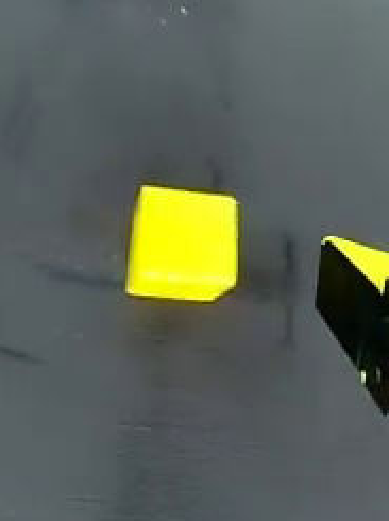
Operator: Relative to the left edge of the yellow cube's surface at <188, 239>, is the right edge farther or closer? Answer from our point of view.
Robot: Farther.
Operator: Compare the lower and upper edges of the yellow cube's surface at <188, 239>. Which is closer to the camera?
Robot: Lower.
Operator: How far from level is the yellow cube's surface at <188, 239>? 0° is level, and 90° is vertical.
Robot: 1°.
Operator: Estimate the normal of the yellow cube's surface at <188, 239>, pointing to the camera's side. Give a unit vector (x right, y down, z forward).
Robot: [0.20, -0.26, -0.94]
